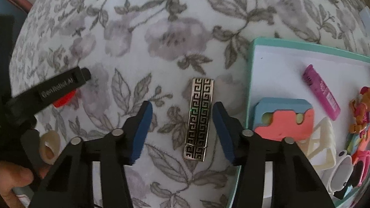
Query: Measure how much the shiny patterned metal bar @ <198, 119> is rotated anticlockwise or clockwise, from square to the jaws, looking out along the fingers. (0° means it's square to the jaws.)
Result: 8° clockwise
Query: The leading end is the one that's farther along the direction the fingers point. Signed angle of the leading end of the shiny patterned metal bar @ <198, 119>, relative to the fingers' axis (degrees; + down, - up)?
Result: -60
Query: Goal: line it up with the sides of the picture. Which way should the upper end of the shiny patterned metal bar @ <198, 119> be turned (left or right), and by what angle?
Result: turn it 7° left
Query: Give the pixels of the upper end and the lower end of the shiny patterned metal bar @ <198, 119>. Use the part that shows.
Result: <203, 78> and <192, 160>
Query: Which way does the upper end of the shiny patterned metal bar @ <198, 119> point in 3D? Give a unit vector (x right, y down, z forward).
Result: x=0.12, y=-0.99, z=0.00
